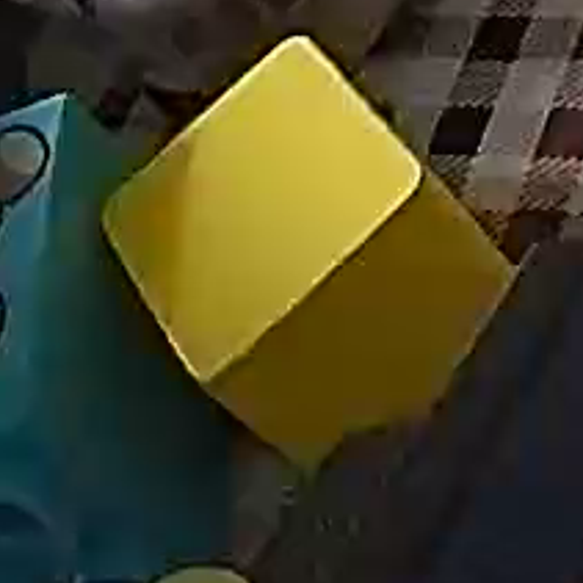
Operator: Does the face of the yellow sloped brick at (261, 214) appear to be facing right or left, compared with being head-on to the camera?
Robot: left
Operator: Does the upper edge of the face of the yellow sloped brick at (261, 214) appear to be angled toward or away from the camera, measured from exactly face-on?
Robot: away
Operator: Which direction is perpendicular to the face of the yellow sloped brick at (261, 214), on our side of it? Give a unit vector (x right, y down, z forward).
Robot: (-0.54, -0.50, -0.68)
